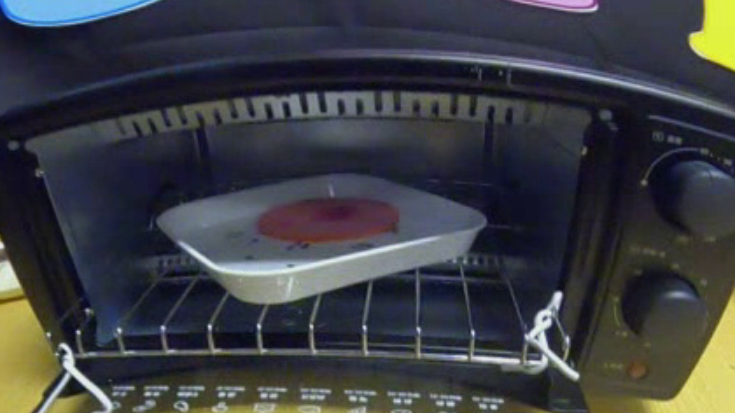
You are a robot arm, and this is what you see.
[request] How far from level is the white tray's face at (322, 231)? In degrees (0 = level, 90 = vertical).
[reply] 5 degrees
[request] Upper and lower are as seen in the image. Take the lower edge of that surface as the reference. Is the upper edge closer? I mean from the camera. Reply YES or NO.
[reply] NO
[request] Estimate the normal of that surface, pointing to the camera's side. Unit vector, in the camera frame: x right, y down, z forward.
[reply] [-0.02, -0.93, -0.38]
